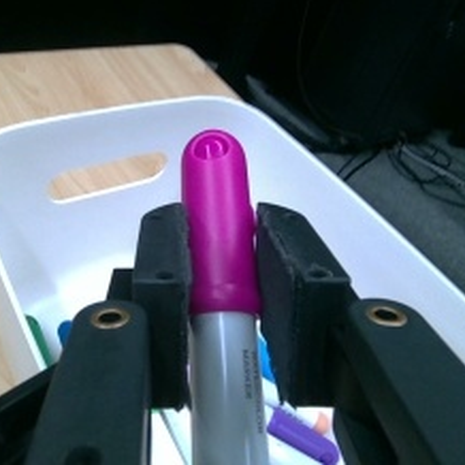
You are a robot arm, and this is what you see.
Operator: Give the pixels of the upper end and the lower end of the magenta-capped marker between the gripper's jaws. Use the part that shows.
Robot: (209, 130) and (230, 315)
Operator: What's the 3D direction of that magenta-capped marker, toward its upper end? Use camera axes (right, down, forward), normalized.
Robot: [-0.11, -0.92, 0.36]
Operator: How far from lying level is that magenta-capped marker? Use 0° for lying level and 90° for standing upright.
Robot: 19 deg
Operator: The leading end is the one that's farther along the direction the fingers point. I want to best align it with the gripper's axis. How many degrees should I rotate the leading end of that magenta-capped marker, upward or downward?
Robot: turn it 47 deg down
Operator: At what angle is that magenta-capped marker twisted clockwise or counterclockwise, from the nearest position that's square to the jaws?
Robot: 6 deg CCW
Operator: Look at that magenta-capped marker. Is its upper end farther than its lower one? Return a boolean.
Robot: true
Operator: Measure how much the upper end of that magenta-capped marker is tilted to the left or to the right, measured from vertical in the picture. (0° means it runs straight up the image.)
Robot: 7 deg left
